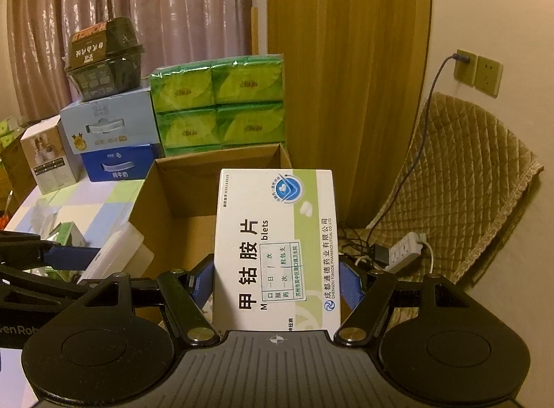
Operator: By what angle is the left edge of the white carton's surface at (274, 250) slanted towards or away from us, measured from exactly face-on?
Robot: Towards us by 1°
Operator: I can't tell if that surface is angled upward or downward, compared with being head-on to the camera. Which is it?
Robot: Upward
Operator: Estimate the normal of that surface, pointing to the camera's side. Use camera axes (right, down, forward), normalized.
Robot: (0.03, -0.35, -0.94)
